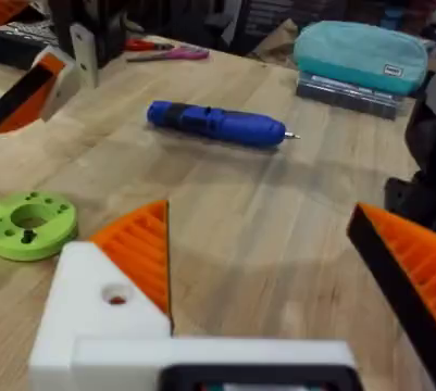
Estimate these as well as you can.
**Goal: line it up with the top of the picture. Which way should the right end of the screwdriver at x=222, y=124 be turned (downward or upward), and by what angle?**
turn it 10° up

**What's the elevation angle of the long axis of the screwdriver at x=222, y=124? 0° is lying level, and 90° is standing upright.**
3°

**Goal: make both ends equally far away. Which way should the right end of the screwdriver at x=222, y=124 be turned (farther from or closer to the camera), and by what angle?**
turn it 5° farther from the camera

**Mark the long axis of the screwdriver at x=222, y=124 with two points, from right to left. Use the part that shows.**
x=299, y=138 and x=147, y=110

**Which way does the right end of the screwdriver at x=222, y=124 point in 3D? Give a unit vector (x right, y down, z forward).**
x=0.98, y=0.21, z=-0.06

